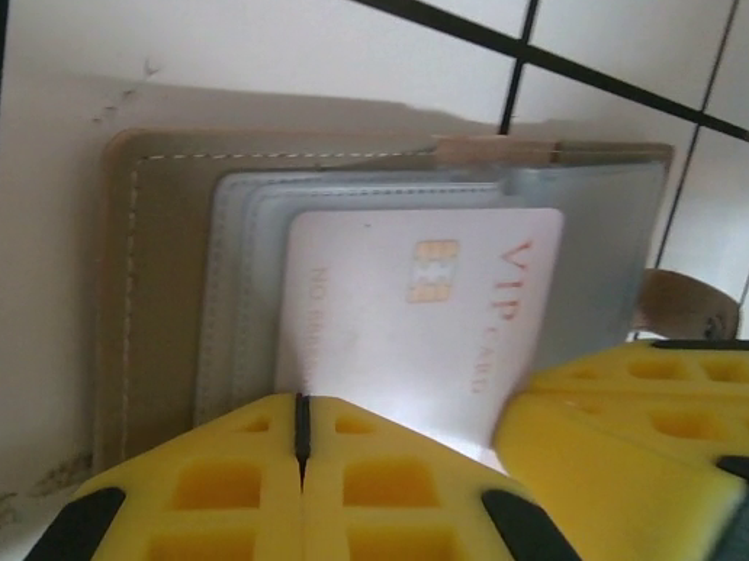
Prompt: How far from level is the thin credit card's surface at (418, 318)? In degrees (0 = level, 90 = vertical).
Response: 11°

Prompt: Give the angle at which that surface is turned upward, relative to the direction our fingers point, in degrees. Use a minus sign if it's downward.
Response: 11

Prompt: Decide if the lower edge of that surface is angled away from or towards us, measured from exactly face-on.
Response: Away

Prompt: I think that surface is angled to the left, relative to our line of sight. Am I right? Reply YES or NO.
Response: NO

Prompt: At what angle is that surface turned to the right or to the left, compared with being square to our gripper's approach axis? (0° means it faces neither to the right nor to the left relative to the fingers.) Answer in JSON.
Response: {"direction": "right", "degrees": 24}

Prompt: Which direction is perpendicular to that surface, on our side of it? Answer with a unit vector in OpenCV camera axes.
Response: (0.51, 0.34, -0.79)

